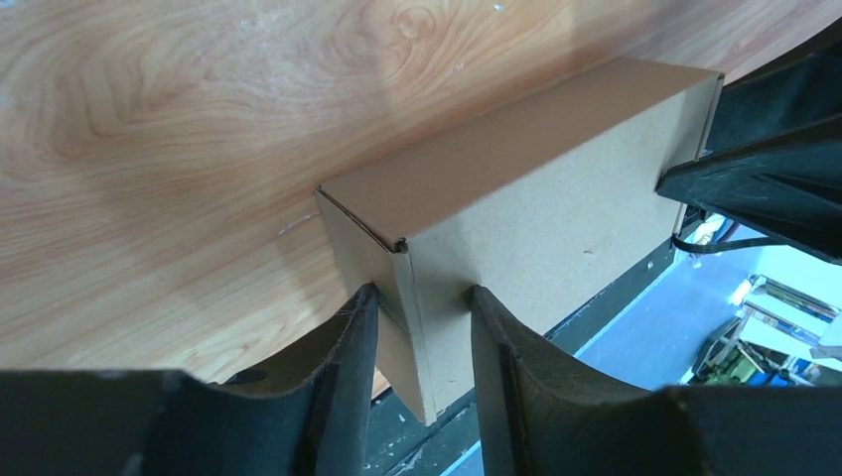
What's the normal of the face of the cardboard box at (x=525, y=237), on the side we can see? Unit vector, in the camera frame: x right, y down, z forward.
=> x=0.58, y=0.41, z=-0.70
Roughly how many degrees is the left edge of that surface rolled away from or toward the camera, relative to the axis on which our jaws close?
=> Toward by 36 deg
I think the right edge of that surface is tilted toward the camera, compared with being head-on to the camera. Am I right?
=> No
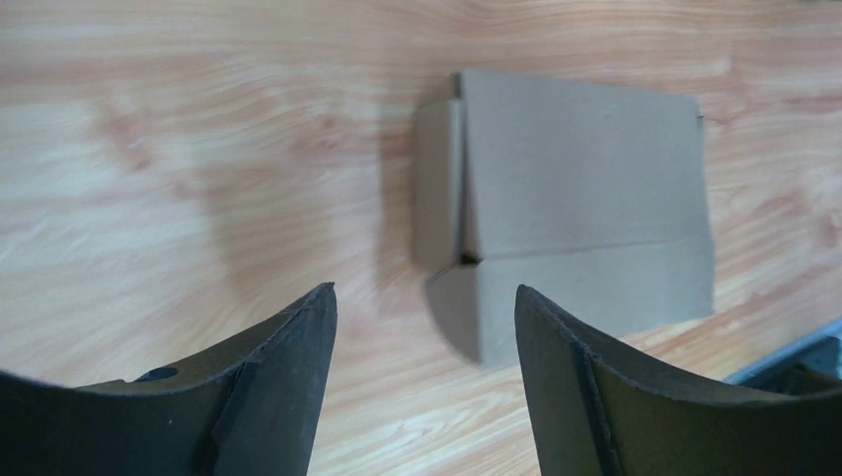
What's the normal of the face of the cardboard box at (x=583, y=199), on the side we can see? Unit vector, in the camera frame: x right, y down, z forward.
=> x=0.40, y=-0.03, z=-0.92
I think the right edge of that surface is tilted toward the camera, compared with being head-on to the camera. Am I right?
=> No
